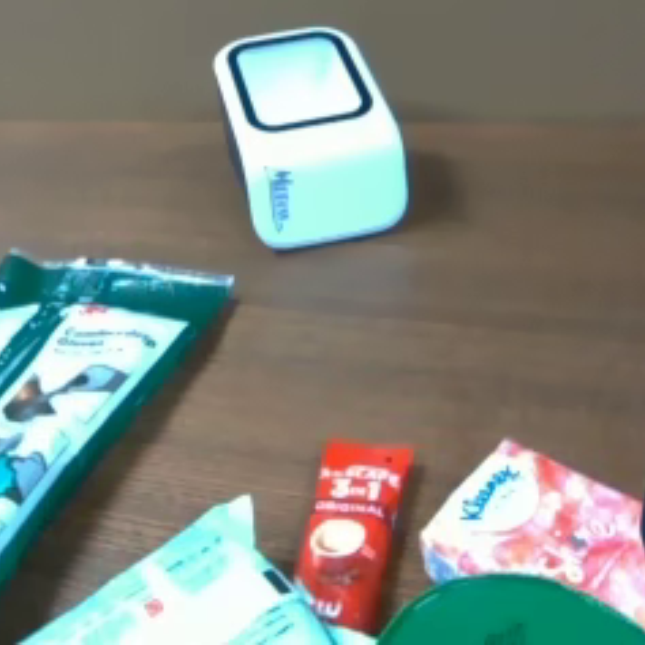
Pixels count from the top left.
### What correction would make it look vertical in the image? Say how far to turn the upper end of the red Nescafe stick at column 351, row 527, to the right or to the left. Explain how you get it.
Ends: upper column 368, row 438; lower column 333, row 622
Result: Turn it 11 deg left.

